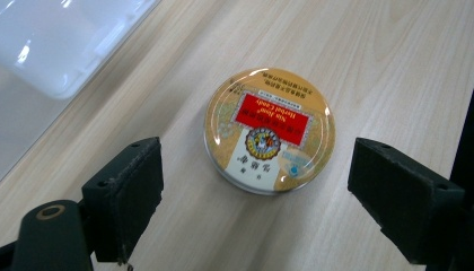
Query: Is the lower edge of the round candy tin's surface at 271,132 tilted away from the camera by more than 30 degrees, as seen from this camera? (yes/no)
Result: No.
